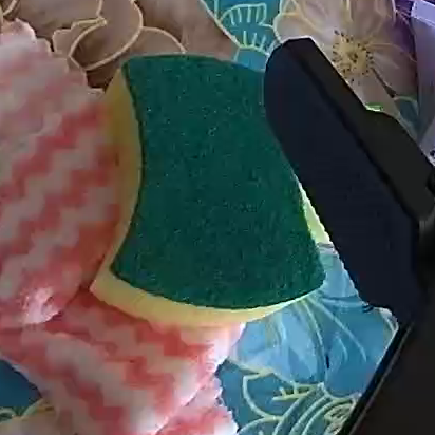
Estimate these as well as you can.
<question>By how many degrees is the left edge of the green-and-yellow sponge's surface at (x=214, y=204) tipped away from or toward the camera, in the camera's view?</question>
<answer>toward by 23 degrees</answer>
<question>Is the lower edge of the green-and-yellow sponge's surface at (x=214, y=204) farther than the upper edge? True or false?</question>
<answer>false</answer>
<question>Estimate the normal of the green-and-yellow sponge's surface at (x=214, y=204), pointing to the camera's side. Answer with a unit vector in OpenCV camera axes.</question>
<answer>[0.38, -0.33, -0.87]</answer>
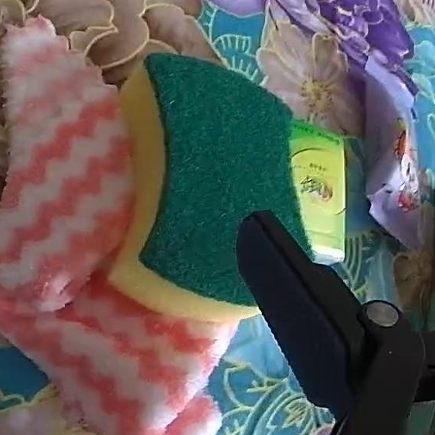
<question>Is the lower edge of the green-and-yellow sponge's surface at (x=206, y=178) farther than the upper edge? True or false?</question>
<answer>false</answer>
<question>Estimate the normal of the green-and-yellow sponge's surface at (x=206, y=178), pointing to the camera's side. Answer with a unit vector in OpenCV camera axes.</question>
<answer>[0.55, -0.32, -0.77]</answer>
